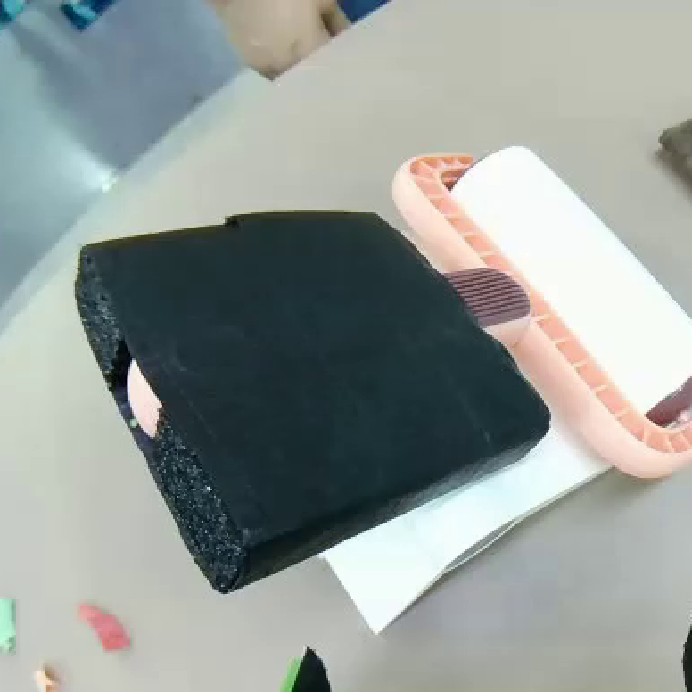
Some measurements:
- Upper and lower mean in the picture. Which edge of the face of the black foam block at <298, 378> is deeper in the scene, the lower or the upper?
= the upper edge
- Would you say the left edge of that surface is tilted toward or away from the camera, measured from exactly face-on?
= toward the camera
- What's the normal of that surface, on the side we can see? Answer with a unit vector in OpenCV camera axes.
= [0.33, -0.66, -0.67]
